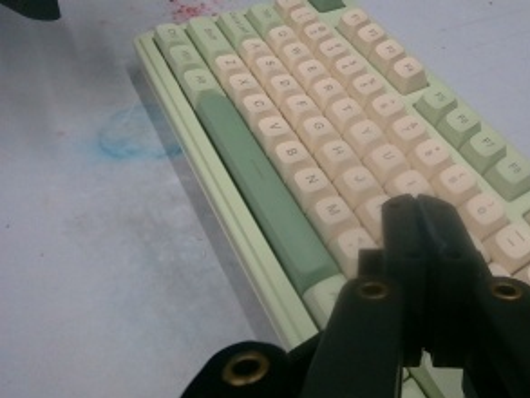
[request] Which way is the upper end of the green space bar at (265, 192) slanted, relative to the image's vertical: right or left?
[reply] Left.
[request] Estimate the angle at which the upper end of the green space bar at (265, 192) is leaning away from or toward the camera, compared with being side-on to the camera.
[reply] Away by 41 degrees.
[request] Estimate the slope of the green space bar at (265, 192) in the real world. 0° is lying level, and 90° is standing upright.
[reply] 0 degrees.
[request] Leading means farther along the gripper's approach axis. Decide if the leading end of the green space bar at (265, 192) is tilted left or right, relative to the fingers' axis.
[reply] Left.
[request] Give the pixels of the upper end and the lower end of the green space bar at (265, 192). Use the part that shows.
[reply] (205, 94) and (321, 282)
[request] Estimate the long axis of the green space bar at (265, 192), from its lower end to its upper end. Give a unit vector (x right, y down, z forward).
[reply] x=-0.40, y=-0.69, z=0.60
